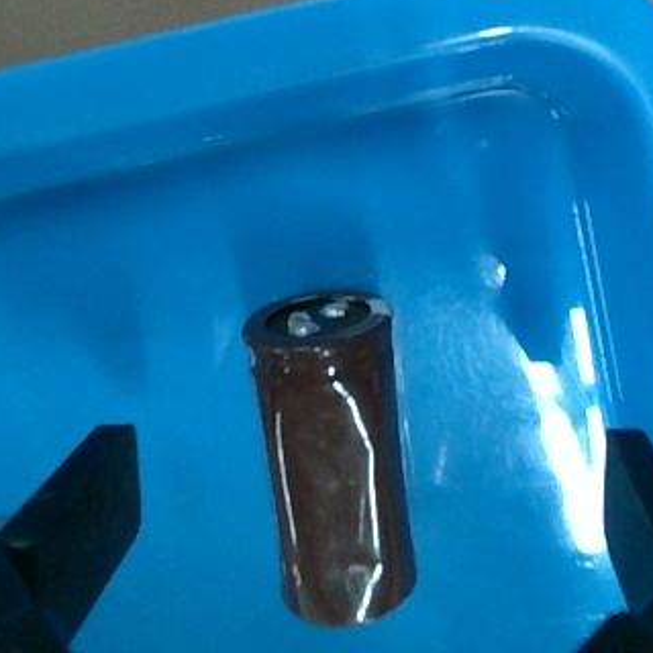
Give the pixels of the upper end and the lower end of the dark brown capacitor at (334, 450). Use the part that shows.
(319, 294) and (352, 626)

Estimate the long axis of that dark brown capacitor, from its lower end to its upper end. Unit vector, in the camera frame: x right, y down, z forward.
[-0.10, -0.94, -0.32]

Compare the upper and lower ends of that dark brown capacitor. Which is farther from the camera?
lower

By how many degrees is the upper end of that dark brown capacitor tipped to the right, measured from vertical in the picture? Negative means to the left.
-6

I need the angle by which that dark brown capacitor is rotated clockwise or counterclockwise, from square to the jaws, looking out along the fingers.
3° CCW

